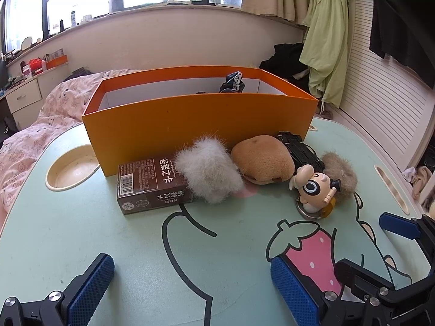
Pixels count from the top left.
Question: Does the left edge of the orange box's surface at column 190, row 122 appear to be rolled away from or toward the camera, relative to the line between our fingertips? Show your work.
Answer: Normal (right, down, forward): (0.36, 0.65, -0.67)
Line between the fingertips: (0.99, 0.02, 0.15)
Result: toward

